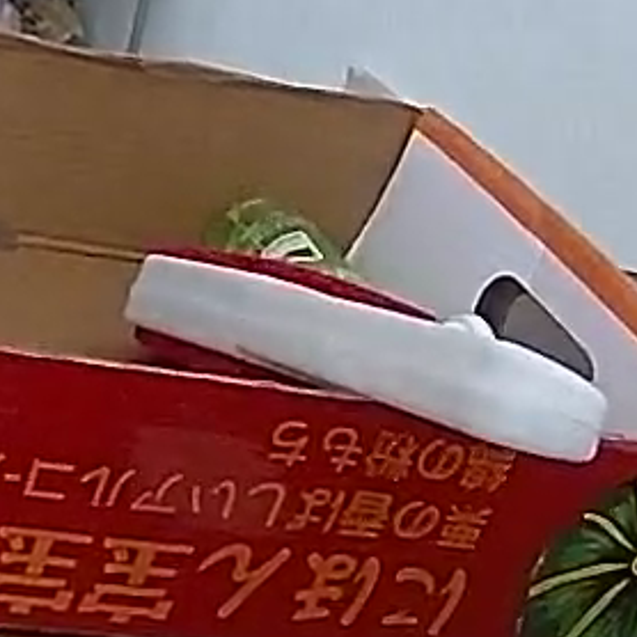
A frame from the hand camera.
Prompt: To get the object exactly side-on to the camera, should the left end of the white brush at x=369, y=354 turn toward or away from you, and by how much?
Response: turn it 66° toward me

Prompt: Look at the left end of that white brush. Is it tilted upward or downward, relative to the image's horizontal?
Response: up

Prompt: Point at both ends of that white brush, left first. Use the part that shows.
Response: x=131, y=283 and x=603, y=430

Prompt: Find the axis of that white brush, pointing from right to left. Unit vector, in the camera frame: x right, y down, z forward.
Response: [-0.41, -0.10, 0.91]

